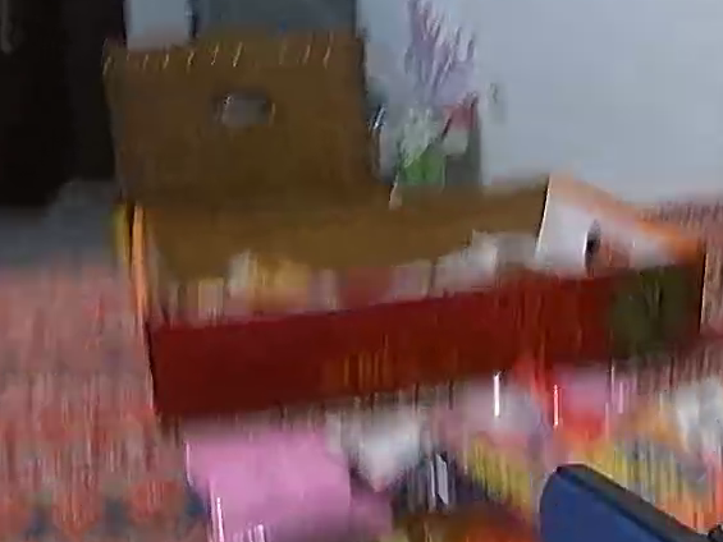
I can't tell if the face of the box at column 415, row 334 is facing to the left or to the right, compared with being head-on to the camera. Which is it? right
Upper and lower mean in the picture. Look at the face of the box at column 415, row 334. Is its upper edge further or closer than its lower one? closer
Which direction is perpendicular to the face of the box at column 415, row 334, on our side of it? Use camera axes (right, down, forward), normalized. (0.25, 0.31, -0.92)
